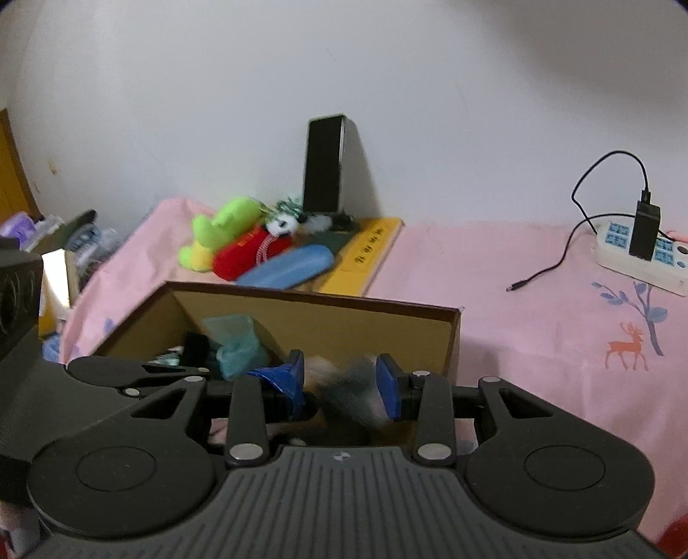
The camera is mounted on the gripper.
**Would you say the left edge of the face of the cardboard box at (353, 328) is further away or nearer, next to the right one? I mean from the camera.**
Further away

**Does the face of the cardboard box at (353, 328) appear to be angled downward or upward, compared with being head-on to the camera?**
Down

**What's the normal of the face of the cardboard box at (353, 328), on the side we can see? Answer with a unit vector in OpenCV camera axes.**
x=-0.42, y=0.50, z=-0.76

